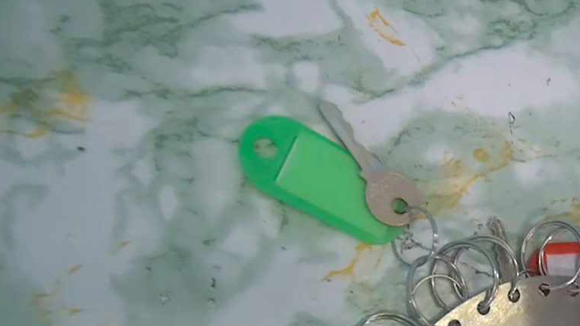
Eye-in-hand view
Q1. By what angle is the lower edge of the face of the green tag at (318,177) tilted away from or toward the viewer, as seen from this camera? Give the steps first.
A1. Normal (right, down, forward): (-0.02, -0.27, -0.96)
Result: toward by 15°

